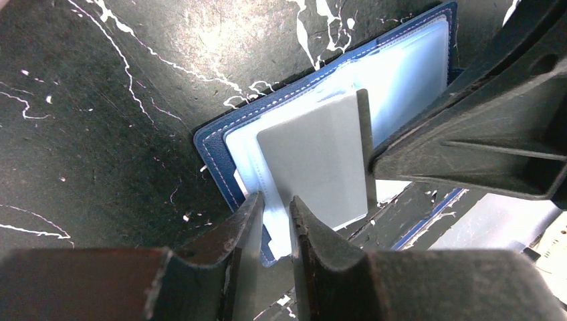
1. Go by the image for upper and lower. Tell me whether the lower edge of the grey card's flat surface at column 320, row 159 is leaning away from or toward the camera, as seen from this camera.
away from the camera
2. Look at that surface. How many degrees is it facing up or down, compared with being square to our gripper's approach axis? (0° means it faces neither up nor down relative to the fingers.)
up by 22°
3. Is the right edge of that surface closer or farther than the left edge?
farther
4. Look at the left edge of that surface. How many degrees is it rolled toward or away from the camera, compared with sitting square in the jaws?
toward the camera by 24°
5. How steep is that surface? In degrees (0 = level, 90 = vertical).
6°
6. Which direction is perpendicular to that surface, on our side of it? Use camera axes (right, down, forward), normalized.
x=0.41, y=0.43, z=-0.80
